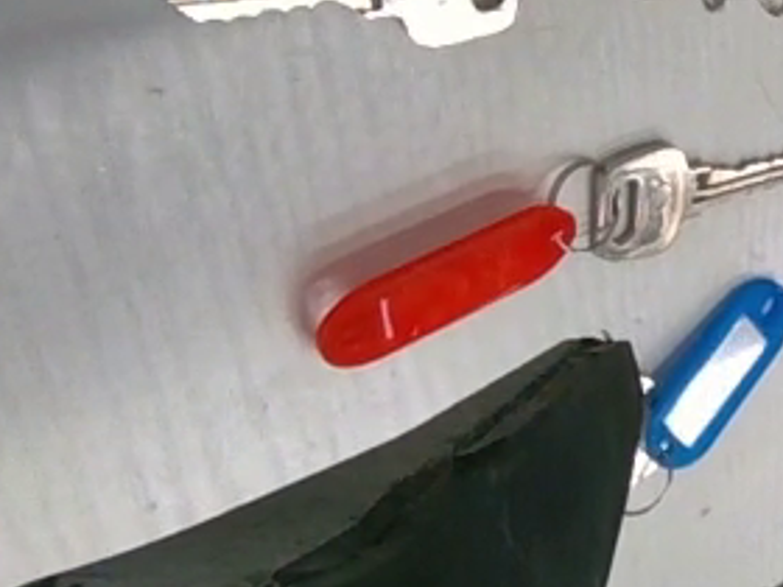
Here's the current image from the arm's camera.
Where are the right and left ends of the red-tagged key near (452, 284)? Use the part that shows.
(576, 223) and (318, 350)
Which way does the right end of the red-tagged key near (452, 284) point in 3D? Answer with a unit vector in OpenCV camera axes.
x=0.88, y=-0.45, z=0.19
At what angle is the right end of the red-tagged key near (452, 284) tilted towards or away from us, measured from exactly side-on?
13° away
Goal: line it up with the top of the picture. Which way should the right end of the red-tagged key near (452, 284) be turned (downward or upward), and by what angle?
Turn it 26° down
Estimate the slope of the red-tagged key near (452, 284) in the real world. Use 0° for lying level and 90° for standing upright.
0°
